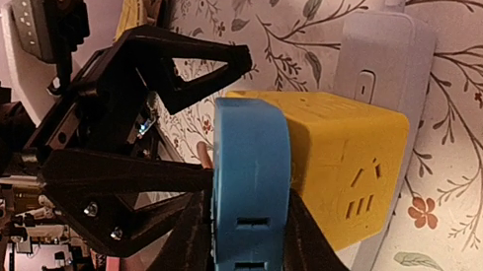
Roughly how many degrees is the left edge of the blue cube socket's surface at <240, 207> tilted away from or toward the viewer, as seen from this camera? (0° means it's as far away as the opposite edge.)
toward by 3°
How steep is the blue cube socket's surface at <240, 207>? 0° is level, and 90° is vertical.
61°
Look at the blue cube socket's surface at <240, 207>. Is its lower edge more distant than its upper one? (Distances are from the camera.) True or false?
true
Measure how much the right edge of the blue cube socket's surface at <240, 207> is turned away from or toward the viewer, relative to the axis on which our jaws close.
away by 3°
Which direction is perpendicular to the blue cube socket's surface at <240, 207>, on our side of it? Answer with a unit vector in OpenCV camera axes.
x=0.05, y=0.26, z=-0.96
